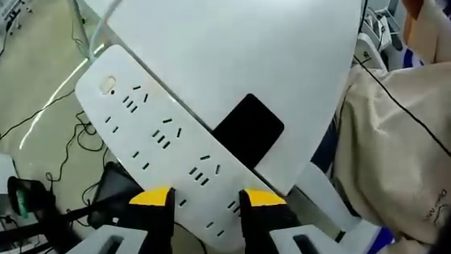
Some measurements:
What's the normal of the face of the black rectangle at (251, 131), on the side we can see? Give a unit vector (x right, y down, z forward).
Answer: [0.17, -0.18, -0.97]
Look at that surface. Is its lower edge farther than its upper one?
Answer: no
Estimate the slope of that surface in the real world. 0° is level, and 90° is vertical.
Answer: 1°
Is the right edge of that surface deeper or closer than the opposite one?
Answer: deeper
